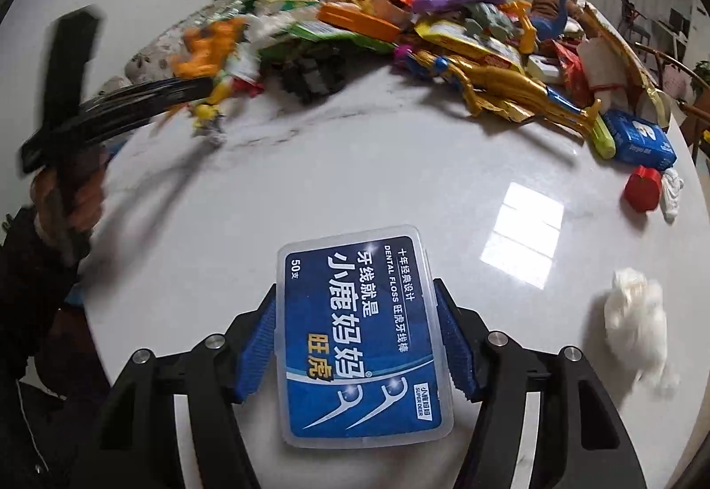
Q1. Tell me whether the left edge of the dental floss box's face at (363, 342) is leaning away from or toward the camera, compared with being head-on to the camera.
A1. away

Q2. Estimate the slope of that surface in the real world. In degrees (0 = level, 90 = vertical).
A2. 1 degree

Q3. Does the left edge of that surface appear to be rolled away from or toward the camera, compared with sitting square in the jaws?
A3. away

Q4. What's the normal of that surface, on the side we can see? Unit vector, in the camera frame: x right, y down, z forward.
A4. x=-0.19, y=-0.45, z=-0.87

